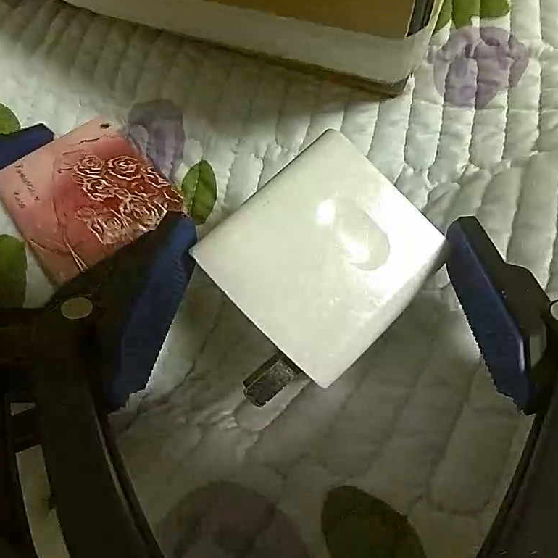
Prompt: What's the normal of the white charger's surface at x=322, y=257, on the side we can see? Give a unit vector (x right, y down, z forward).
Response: (0.03, -0.02, -1.00)

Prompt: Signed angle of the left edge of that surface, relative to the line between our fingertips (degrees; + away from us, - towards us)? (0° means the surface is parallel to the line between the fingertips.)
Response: -7

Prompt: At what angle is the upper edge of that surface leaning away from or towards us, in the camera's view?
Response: 4 degrees away

